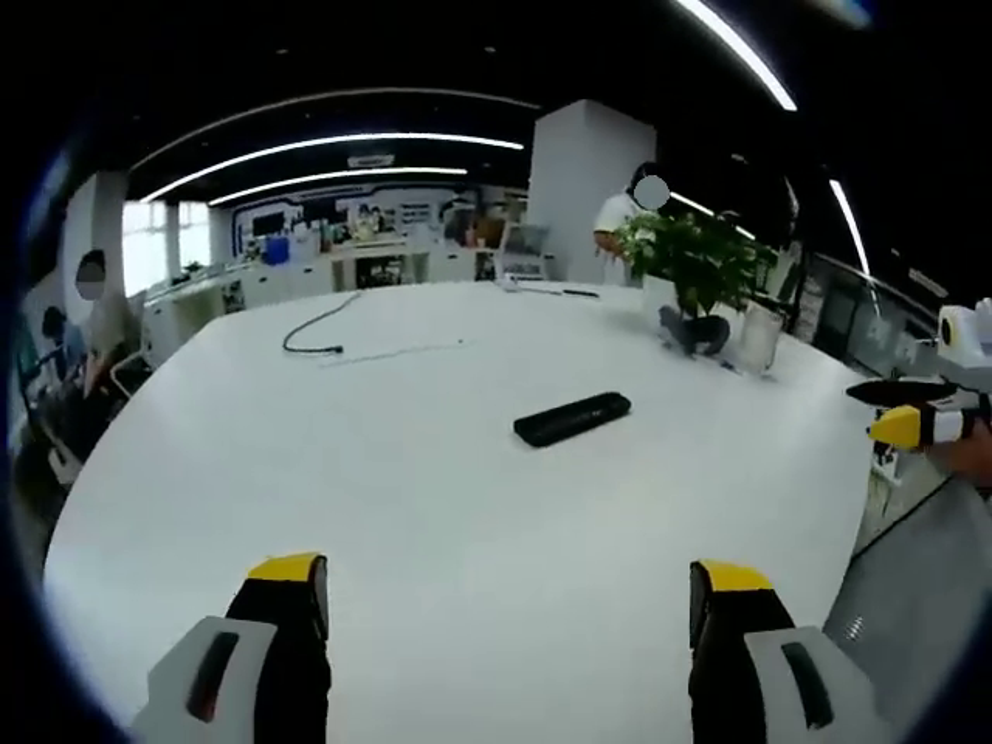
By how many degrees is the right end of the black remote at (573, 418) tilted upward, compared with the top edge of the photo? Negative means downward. 20
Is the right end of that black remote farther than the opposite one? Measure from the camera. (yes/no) Yes.
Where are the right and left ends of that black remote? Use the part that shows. (628, 397) and (517, 439)
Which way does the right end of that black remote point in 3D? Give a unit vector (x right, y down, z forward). [0.87, -0.20, 0.46]
